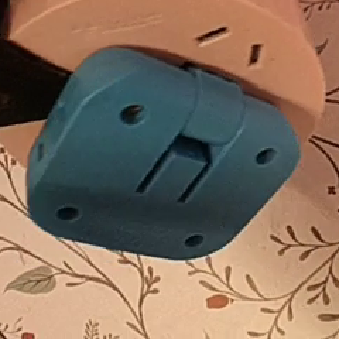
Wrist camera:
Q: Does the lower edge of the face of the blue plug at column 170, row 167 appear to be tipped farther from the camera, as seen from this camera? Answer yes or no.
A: Yes
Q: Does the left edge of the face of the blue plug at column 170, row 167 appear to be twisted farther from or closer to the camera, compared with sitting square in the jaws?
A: Closer to the camera
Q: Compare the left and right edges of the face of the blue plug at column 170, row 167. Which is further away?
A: The right edge
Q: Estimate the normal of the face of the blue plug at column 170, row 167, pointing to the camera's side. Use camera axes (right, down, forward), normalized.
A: x=0.19, y=0.67, z=-0.72
